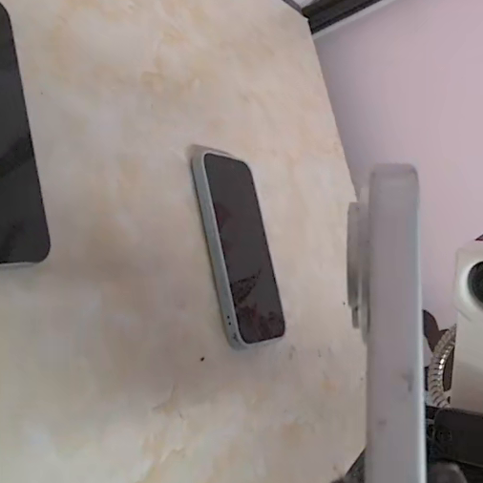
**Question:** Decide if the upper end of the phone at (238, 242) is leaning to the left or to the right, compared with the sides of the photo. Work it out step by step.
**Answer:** Ends: upper (217, 143); lower (260, 344)
Result: to the left

